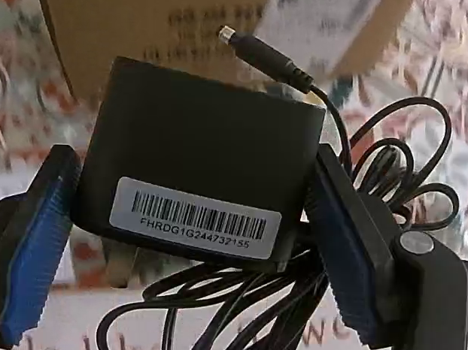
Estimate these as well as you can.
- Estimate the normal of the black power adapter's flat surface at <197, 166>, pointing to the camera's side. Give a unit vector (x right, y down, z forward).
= [0.16, 0.02, -0.99]
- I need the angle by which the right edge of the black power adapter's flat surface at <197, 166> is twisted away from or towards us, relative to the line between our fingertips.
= 3 deg away
